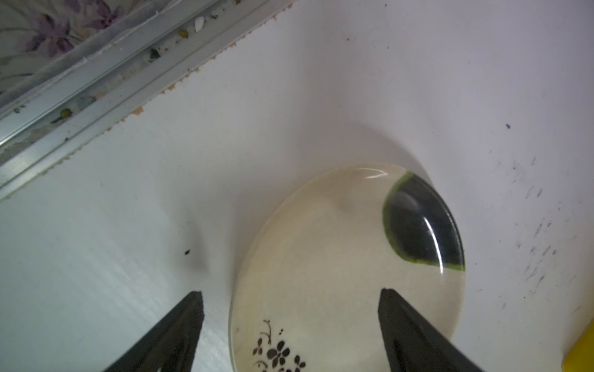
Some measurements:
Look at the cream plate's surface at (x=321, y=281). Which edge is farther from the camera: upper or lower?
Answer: The lower edge.
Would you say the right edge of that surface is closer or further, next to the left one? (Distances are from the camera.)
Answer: Further.
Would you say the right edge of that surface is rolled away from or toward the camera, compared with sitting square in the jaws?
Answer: Away from the camera.
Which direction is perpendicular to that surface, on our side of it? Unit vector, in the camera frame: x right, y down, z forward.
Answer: x=0.30, y=0.10, z=-0.95
